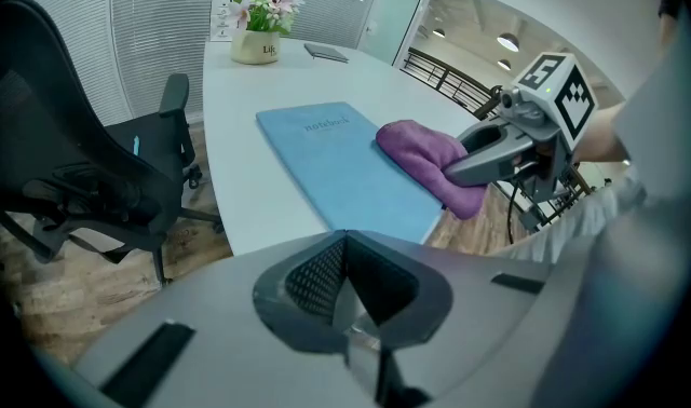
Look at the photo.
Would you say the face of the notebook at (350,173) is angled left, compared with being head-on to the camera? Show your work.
Normal (right, down, forward): x=0.28, y=-0.47, z=-0.84
Result: No.

